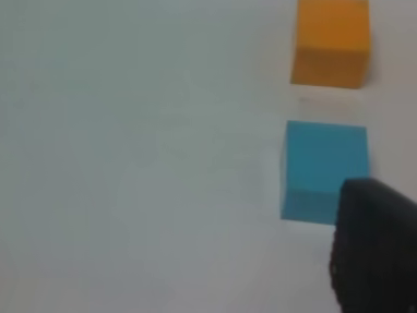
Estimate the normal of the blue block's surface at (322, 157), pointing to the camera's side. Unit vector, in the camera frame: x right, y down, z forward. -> x=0.00, y=-0.46, z=-0.89
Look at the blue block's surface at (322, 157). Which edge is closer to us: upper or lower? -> the lower edge
